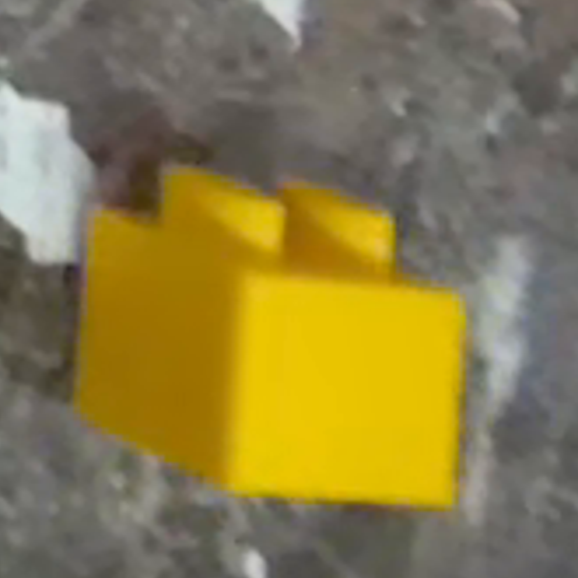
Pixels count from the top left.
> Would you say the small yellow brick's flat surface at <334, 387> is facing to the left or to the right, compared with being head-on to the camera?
to the right
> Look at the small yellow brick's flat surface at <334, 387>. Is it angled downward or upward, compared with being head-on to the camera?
downward
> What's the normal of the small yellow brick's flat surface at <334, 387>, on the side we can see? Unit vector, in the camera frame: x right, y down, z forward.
(0.81, 0.25, -0.53)
